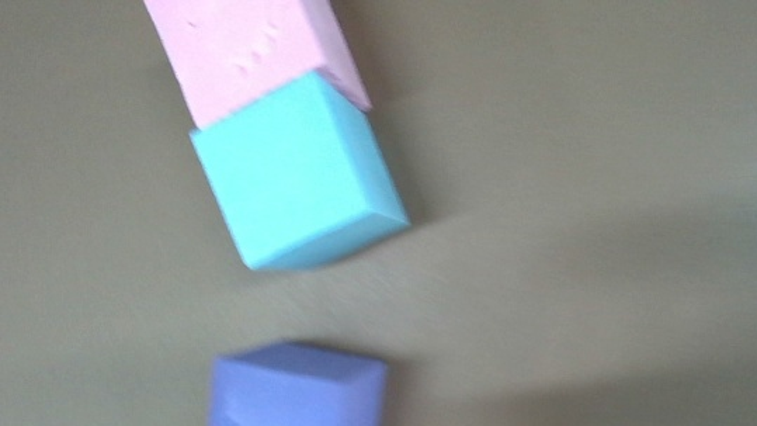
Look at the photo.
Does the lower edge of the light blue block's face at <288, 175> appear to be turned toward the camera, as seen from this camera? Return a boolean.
True
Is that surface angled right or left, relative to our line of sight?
Left.
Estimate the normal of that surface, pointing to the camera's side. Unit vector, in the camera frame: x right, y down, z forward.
(-0.28, -0.10, -0.95)
